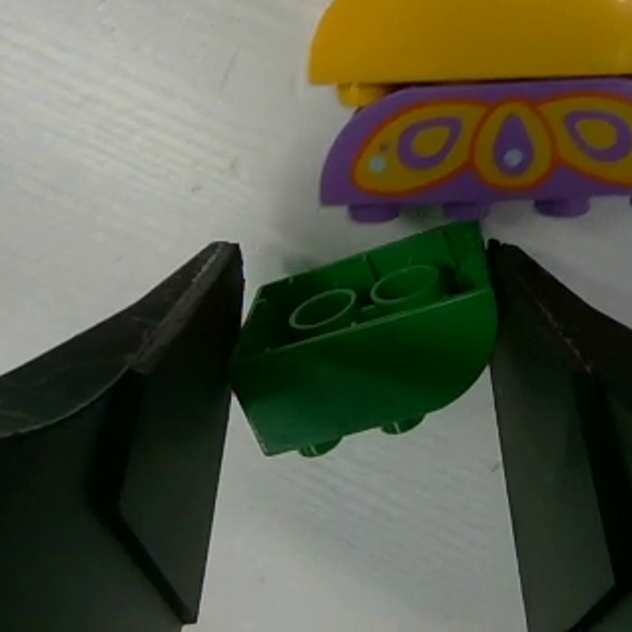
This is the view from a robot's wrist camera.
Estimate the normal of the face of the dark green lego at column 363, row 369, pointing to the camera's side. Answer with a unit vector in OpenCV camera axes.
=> x=-0.02, y=0.50, z=-0.87
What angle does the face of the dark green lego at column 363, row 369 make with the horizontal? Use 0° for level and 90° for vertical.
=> 8°
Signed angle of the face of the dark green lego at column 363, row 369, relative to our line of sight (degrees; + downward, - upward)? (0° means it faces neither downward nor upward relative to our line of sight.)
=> 34
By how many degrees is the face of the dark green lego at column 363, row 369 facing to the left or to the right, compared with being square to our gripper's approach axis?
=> right by 3°
